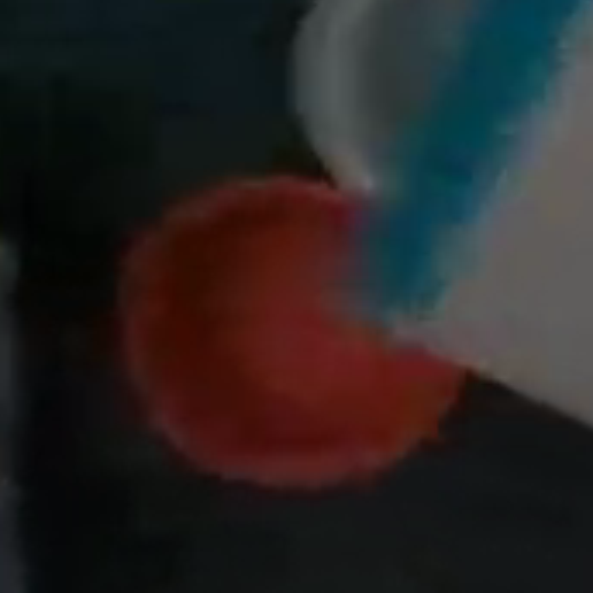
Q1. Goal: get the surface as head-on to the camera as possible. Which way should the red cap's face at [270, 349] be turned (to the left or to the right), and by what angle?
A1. turn it 6° right

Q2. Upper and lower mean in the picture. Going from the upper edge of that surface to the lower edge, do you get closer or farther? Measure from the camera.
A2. farther

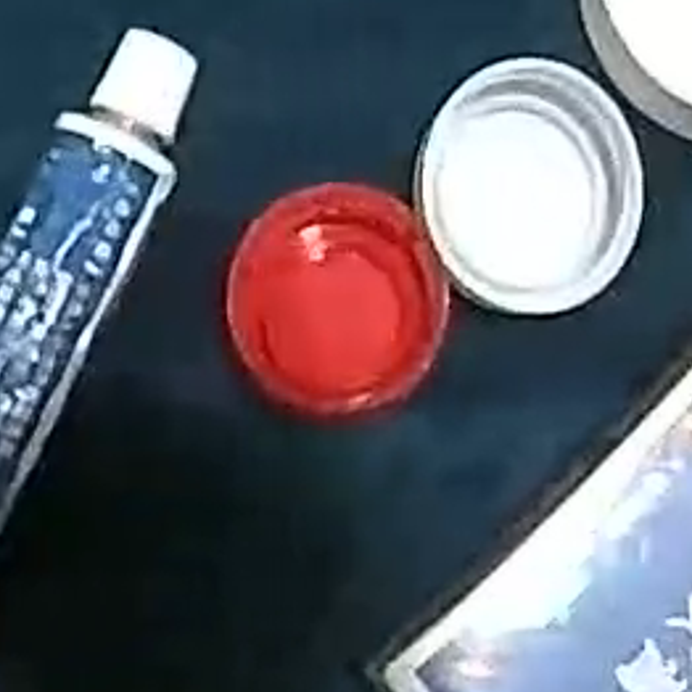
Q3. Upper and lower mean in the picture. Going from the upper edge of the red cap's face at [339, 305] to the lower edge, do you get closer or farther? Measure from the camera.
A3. closer

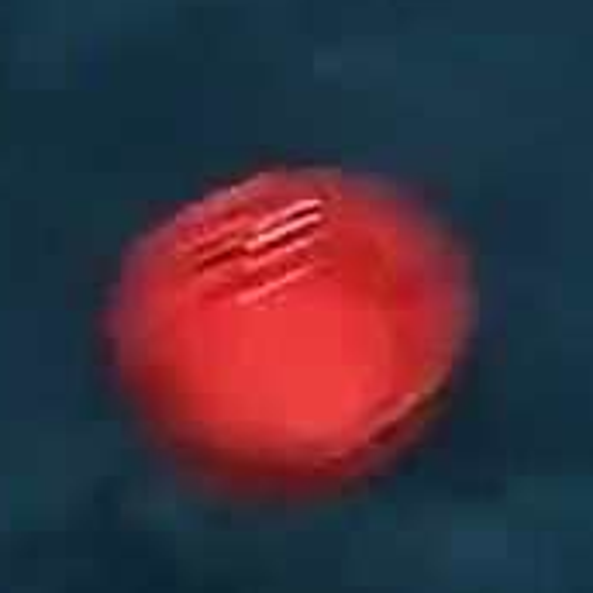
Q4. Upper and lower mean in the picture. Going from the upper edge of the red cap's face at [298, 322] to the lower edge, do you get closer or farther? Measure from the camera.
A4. closer

